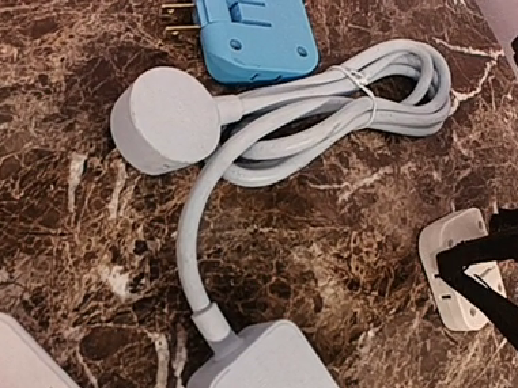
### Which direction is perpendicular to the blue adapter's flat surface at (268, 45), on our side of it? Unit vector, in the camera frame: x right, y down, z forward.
(0.49, -0.29, -0.82)

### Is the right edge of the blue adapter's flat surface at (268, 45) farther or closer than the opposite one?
Farther

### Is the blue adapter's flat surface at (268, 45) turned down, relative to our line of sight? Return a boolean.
False

